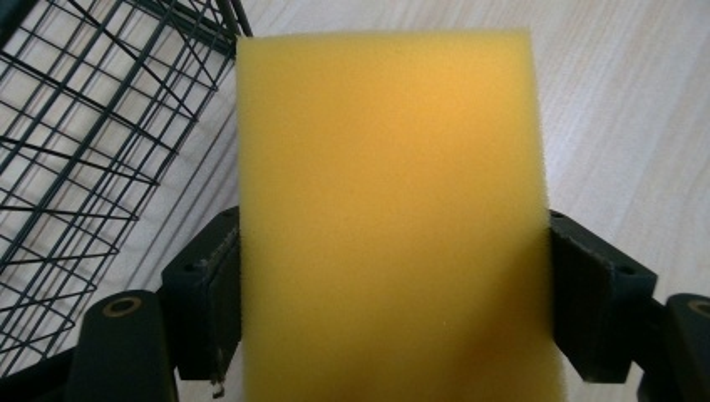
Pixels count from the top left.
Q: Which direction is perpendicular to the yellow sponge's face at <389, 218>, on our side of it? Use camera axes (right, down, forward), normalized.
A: (0.01, -0.02, -1.00)
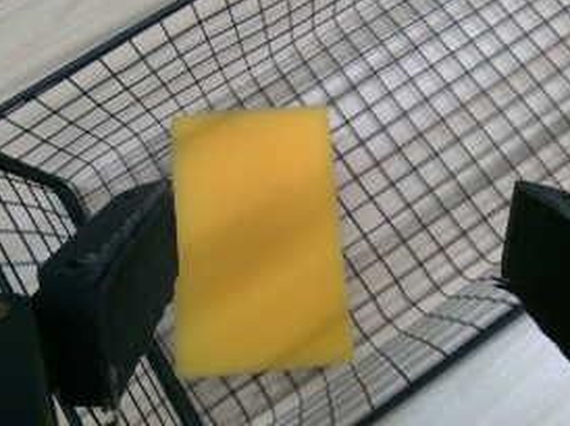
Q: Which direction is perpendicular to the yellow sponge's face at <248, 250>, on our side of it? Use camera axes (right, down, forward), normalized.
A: (-0.04, -0.17, -0.99)
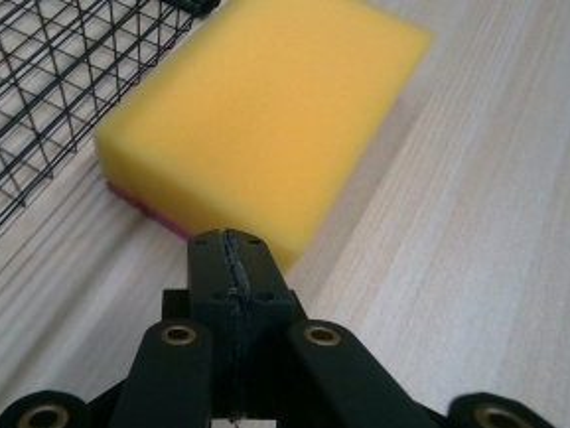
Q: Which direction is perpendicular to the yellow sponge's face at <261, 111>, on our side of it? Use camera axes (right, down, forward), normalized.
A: (0.25, -0.47, -0.85)
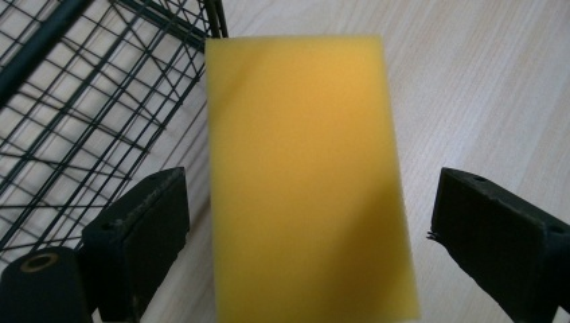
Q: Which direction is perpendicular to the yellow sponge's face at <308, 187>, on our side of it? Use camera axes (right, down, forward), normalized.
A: (0.08, -0.17, -0.98)
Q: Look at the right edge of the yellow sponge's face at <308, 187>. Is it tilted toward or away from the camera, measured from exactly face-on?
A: Away from the camera.
